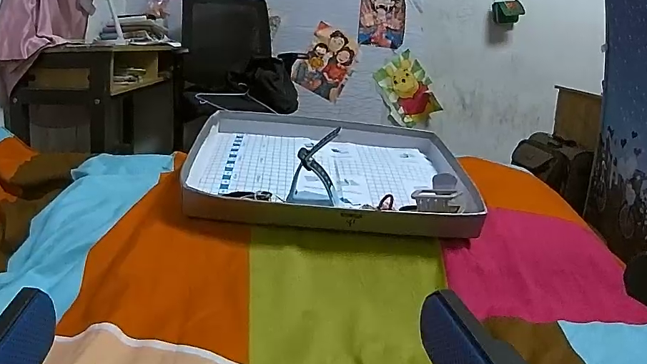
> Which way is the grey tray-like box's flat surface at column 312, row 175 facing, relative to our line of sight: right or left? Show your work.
Normal (right, down, forward): [0.13, -0.88, -0.46]
Result: right
